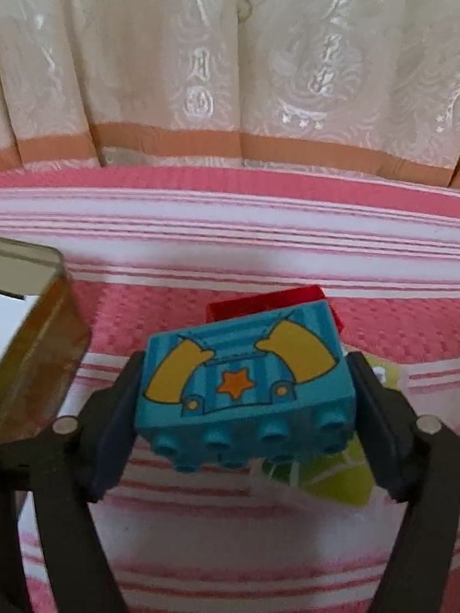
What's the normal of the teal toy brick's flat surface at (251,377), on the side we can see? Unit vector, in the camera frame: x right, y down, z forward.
x=-0.26, y=-0.71, z=-0.65
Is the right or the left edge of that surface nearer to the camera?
Right.
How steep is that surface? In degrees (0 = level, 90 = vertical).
19 degrees.
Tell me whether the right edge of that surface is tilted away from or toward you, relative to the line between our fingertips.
Toward.
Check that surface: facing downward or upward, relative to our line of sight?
Up.
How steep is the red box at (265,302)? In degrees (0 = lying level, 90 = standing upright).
2 degrees.
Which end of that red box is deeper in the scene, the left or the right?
Right.
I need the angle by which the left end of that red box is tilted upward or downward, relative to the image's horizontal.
Down by 12 degrees.
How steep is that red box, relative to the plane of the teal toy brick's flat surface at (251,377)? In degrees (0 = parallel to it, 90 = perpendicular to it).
14 degrees.
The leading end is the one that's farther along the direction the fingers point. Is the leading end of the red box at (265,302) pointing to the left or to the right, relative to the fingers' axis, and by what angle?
Right by 74 degrees.
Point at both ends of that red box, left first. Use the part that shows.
(205,314) and (324,290)
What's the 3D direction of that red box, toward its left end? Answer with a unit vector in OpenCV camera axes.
x=-0.97, y=0.19, z=-0.18
